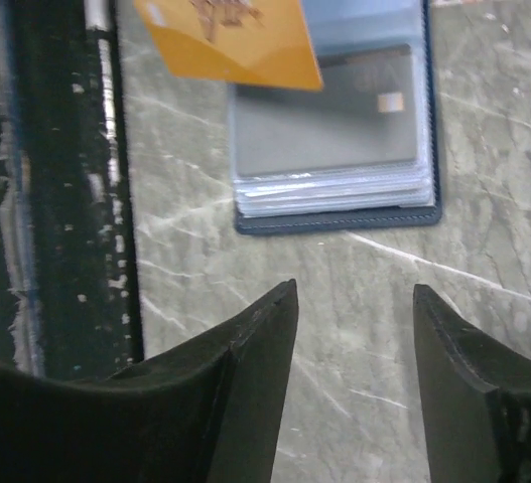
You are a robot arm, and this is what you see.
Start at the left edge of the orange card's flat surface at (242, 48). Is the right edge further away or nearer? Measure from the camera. Nearer.
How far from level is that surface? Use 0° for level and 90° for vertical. 42°.
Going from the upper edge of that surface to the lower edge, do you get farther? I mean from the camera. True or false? True.
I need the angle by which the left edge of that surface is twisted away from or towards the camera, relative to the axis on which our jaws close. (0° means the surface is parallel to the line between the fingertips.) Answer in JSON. {"direction": "away", "degrees": 25}
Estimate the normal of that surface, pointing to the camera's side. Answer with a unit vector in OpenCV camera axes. (-0.56, 0.66, -0.51)
